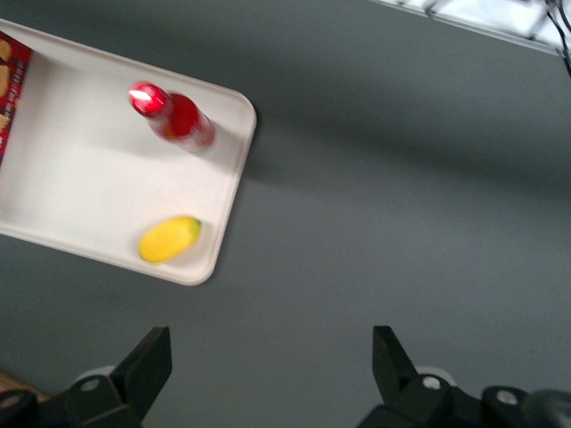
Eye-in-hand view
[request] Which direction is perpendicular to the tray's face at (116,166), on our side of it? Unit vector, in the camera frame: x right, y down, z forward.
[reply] (0.03, 0.04, -1.00)
